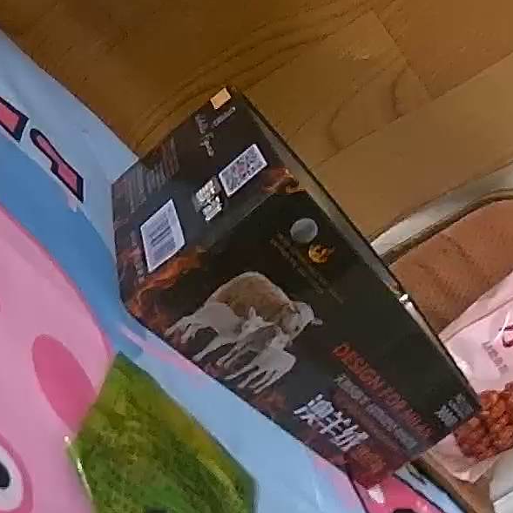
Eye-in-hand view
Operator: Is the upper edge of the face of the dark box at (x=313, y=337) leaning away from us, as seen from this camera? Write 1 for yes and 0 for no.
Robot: 0
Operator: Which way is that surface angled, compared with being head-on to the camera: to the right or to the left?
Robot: right
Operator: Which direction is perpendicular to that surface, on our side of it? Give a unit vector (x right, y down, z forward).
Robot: [0.24, 0.52, -0.82]
